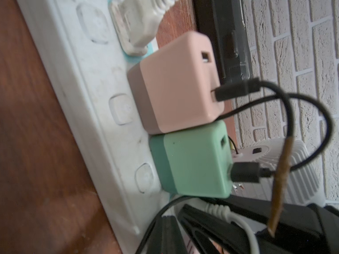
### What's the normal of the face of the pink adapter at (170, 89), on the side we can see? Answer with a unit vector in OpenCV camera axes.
(-0.46, 0.27, -0.85)

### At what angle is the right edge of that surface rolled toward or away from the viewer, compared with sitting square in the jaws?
toward the viewer by 28°

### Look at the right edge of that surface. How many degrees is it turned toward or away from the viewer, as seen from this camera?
toward the viewer by 27°

